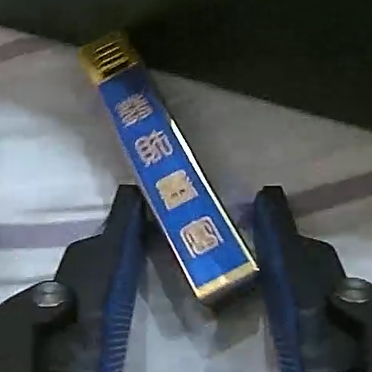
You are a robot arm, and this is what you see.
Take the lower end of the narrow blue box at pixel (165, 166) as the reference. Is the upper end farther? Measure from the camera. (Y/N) Y
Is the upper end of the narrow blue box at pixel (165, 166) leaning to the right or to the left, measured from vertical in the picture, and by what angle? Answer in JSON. {"direction": "left", "degrees": 28}
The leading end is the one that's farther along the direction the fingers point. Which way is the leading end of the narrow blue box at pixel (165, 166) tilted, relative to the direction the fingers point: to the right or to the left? Left.
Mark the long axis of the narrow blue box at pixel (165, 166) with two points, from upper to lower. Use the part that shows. (99, 38) and (234, 291)
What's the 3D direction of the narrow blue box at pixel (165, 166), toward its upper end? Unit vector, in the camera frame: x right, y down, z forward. [-0.44, -0.82, 0.37]
